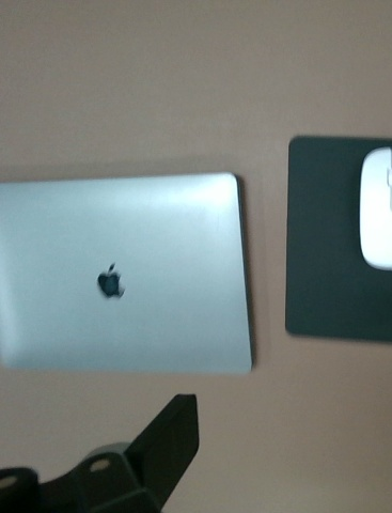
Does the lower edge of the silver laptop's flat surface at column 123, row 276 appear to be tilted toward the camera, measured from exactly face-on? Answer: no
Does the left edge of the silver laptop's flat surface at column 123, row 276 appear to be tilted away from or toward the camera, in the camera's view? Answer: away
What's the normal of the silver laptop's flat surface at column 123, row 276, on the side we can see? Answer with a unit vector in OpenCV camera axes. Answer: x=-0.44, y=0.16, z=-0.88
